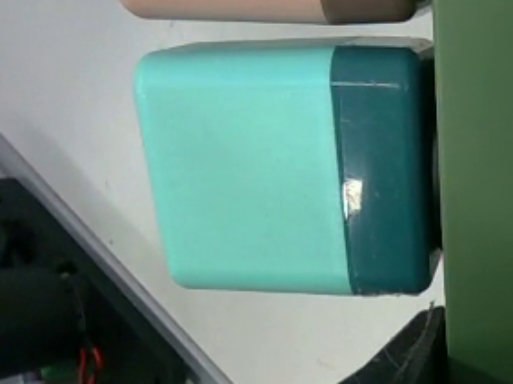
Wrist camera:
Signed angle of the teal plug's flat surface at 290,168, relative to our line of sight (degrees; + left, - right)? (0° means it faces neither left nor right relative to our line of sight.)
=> 25
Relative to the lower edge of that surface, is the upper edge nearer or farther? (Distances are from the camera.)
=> Nearer.
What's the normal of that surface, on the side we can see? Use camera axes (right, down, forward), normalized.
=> [-0.44, 0.29, -0.85]
